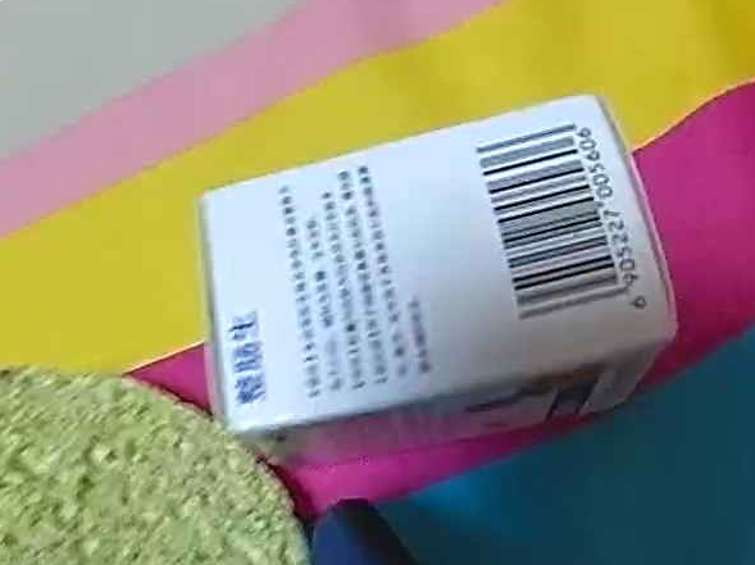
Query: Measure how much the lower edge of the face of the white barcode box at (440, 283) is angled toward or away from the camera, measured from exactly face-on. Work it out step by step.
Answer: Normal (right, down, forward): [-0.12, -0.29, -0.95]
Result: toward by 17°
